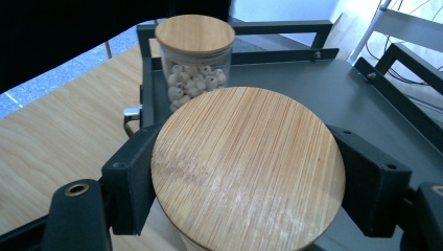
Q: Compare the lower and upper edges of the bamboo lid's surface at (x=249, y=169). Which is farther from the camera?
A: Upper.
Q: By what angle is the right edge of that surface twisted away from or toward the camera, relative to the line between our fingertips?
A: 1 deg away.
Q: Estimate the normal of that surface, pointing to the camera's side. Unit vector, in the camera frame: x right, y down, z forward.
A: [0.02, -0.60, -0.80]
